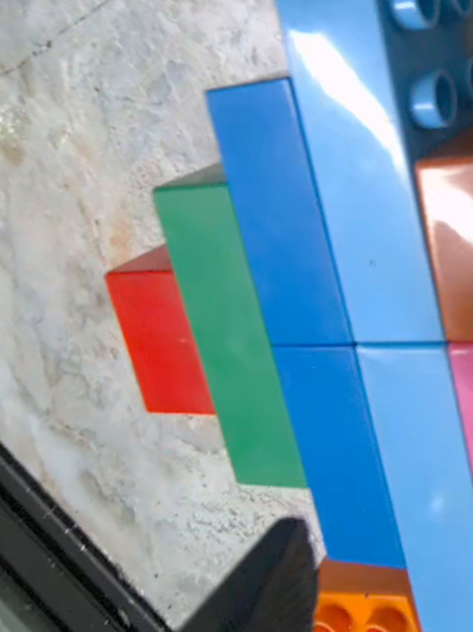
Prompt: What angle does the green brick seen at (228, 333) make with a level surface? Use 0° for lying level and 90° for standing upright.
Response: 1°

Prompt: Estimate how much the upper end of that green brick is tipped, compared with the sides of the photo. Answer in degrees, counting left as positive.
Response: 15

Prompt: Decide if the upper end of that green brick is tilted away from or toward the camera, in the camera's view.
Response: Toward

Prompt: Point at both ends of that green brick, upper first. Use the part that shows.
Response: (185, 172) and (274, 500)

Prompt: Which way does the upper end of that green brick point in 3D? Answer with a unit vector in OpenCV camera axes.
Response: [-0.27, -0.91, -0.31]

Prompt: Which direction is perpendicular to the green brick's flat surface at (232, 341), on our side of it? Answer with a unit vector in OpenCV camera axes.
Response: [-0.59, 0.42, -0.69]

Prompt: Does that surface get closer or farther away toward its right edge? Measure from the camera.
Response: Closer

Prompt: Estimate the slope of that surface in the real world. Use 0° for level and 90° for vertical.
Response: 1°

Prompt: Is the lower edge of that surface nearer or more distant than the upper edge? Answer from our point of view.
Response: More distant

